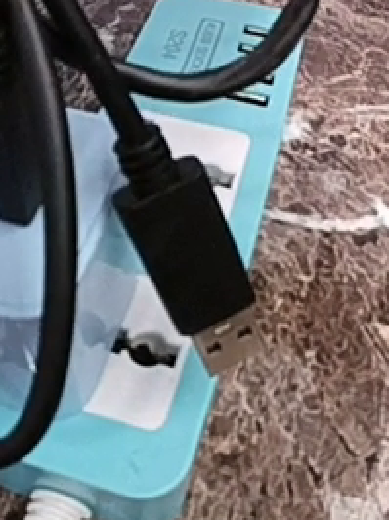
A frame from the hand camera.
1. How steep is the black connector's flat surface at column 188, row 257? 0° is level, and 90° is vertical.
63 deg
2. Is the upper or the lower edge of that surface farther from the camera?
lower
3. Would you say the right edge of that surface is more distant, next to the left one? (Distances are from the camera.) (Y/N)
Y
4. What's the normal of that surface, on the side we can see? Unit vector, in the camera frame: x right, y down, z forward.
x=0.35, y=0.44, z=-0.83
